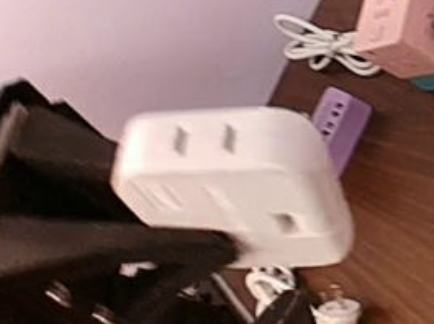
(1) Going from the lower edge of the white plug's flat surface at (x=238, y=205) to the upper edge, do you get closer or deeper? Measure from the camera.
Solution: Closer.
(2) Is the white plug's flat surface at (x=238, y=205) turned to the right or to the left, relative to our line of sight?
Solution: Left.
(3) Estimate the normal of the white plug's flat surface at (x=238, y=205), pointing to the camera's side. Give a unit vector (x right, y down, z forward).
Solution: x=-0.17, y=0.81, z=-0.56
